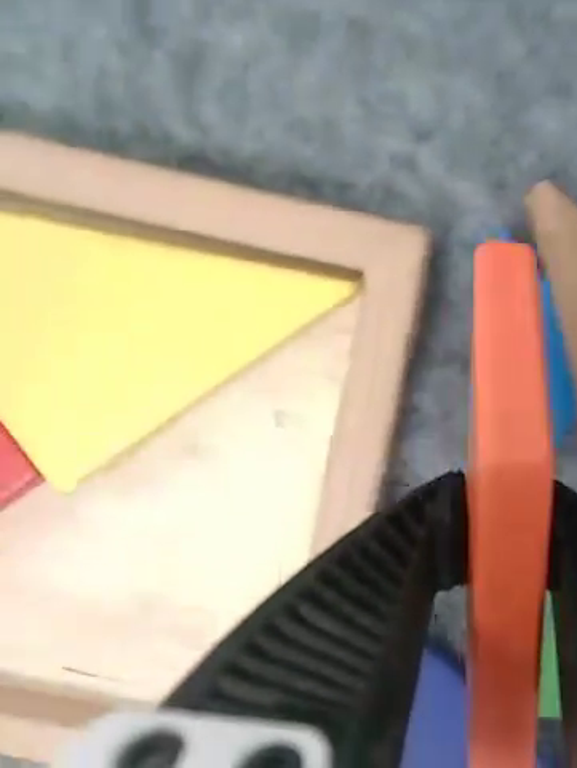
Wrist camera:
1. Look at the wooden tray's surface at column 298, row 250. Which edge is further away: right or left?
the left edge
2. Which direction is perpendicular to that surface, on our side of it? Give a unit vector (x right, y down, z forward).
x=-0.30, y=0.18, z=-0.94
